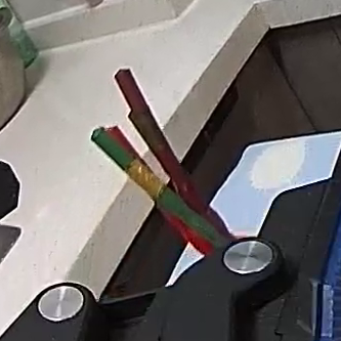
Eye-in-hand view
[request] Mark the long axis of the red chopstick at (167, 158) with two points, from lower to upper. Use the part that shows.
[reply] (223, 241) and (117, 71)
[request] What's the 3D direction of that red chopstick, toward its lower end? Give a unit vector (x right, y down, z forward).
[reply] (0.53, 0.84, 0.13)
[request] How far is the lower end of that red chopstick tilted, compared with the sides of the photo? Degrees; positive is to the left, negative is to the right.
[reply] -32
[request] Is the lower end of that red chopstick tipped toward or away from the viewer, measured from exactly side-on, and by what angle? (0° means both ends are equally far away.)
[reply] 7° away
